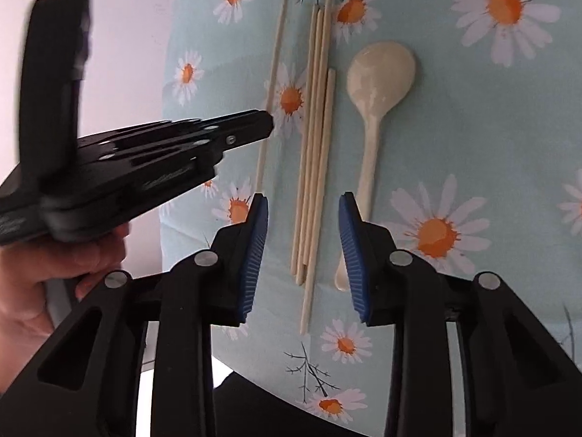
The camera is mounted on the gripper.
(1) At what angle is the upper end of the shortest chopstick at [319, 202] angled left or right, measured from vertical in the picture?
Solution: 6° right
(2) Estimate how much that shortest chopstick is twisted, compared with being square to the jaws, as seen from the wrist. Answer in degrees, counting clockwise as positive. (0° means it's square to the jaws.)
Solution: 6
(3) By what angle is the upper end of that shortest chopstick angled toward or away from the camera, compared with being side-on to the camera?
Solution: 15° toward the camera
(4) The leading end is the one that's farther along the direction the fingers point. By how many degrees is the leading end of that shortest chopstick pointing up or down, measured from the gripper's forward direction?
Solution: 74° up
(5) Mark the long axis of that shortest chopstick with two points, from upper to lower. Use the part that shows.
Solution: [332, 69] and [302, 334]
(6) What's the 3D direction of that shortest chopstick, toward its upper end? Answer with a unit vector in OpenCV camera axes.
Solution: x=0.09, y=-0.96, z=-0.28
